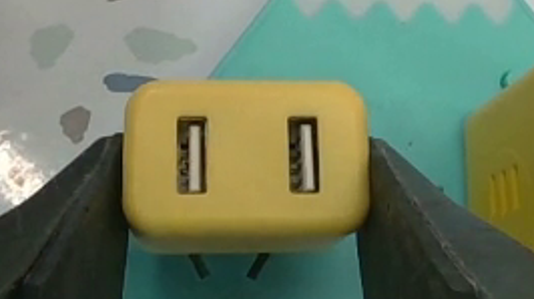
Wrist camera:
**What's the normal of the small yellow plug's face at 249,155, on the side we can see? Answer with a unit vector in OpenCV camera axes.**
(0.07, -0.28, -0.96)

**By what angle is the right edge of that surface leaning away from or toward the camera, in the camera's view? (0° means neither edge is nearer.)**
away by 3 degrees

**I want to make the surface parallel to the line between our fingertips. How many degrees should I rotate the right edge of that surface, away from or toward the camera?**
turn it toward the camera by 3 degrees

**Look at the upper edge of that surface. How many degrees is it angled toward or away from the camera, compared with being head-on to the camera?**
away by 16 degrees

